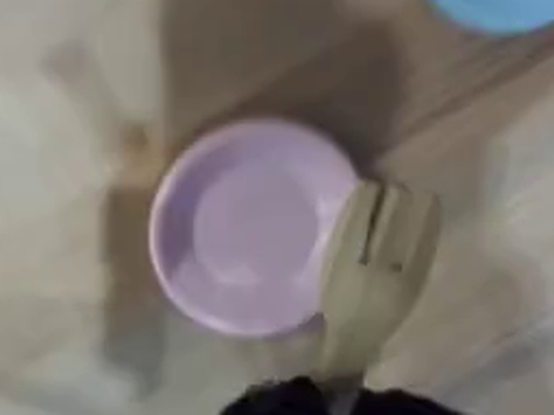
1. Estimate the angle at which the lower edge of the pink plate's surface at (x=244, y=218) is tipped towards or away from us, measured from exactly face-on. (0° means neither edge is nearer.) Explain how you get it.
Normal (right, down, forward): [0.39, 0.18, -0.90]
Result: Away by 12 deg.
